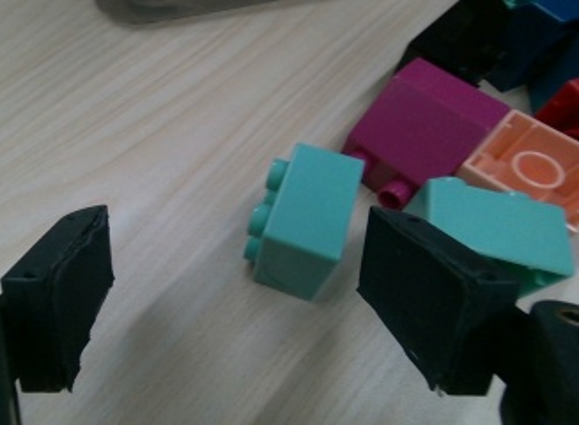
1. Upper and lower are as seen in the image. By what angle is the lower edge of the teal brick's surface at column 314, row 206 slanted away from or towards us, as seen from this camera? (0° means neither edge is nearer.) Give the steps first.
Normal (right, down, forward): x=0.21, y=-0.46, z=-0.86
Result: towards by 29°
